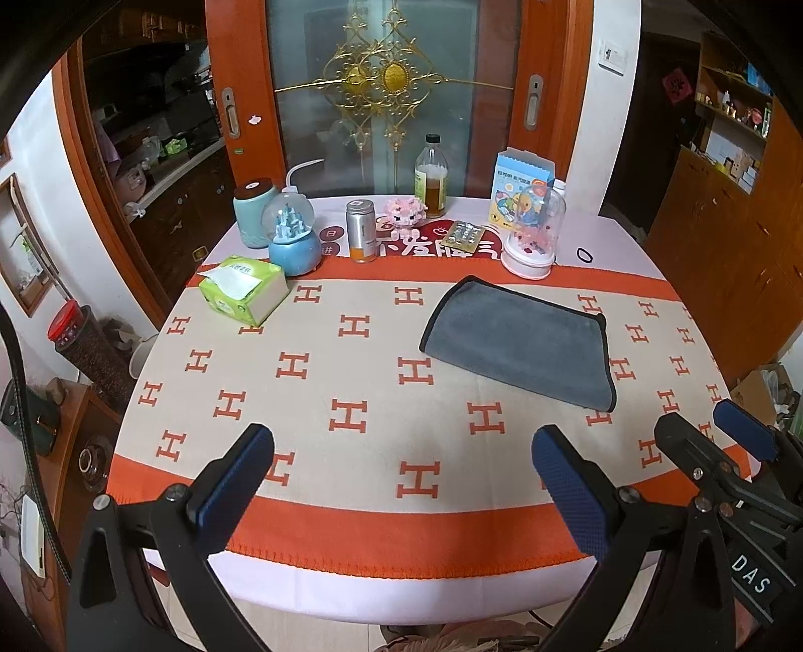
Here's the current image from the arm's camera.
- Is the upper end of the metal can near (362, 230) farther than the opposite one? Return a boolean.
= false
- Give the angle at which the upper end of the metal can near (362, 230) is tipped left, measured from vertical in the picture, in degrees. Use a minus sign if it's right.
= 4
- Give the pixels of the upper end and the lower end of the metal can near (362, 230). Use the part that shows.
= (360, 199) and (364, 262)
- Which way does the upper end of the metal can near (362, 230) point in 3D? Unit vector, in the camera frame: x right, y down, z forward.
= x=0.01, y=-0.76, z=-0.65
